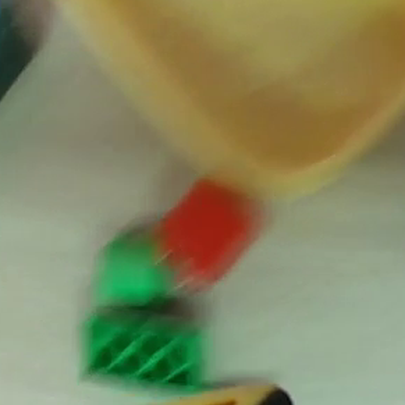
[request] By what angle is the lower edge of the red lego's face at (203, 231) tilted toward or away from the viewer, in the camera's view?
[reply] Toward by 12 degrees.
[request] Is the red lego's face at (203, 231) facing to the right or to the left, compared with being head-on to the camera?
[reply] Left.
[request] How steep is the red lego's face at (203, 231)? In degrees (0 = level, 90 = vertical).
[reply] 1 degree.
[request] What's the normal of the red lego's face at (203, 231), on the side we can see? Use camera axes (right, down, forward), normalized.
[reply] [-0.21, -0.25, -0.95]
